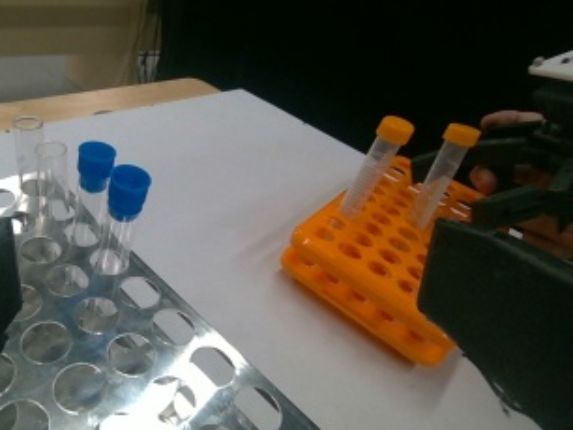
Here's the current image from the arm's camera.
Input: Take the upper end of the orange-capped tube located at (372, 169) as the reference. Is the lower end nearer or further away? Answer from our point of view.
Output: Further away
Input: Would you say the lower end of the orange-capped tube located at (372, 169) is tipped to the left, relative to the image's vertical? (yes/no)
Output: Yes
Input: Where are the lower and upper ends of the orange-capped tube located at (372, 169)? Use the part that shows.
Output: (345, 216) and (401, 118)
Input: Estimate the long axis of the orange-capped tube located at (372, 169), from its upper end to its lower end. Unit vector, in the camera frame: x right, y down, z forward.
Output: [-0.32, 0.75, 0.58]
